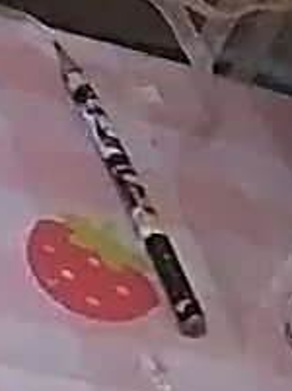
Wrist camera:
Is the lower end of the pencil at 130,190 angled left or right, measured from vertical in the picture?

Right.

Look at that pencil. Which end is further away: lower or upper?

Upper.

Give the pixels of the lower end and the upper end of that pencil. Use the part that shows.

198,339 and 56,44

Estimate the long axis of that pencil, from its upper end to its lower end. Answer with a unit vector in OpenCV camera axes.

(0.32, 0.62, -0.72)

